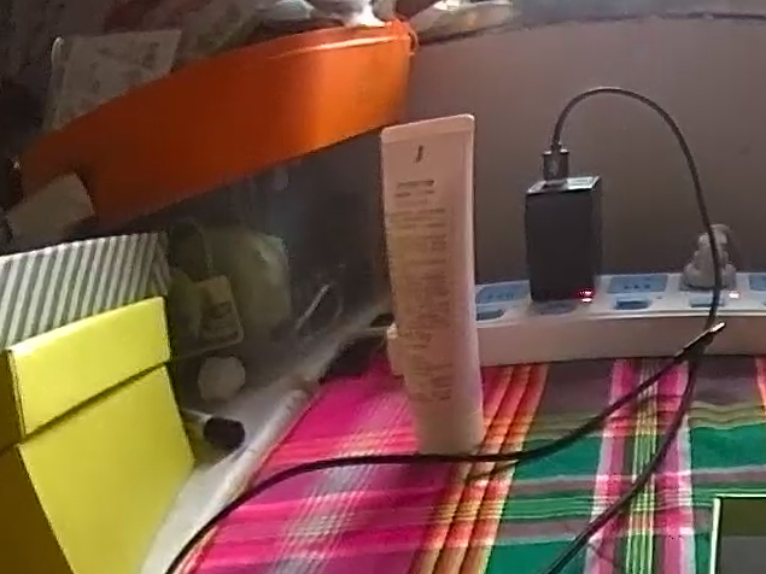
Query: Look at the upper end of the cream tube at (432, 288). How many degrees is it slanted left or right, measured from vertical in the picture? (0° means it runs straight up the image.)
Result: 4 deg left
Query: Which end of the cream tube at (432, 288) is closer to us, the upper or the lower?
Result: upper
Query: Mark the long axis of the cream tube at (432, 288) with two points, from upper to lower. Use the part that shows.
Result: (427, 119) and (452, 457)
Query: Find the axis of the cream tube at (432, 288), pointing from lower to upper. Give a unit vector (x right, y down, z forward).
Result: (-0.16, -0.97, -0.19)
